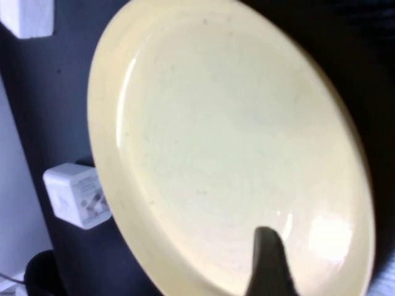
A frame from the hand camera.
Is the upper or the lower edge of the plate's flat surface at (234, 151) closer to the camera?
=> Upper
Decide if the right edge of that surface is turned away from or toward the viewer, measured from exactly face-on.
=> Toward
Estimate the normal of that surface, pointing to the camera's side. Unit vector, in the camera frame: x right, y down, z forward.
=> (-0.69, 0.32, -0.65)
